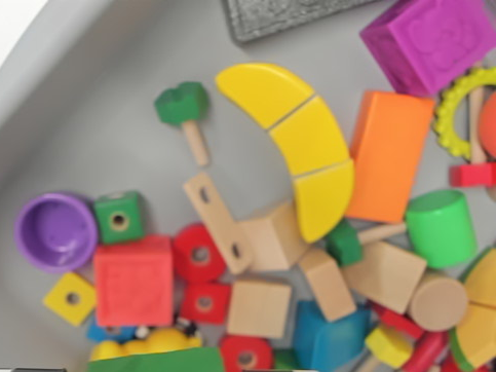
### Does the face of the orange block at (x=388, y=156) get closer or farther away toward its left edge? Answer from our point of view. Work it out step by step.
Normal (right, down, forward): x=0.12, y=0.17, z=-0.98
Result: Closer.

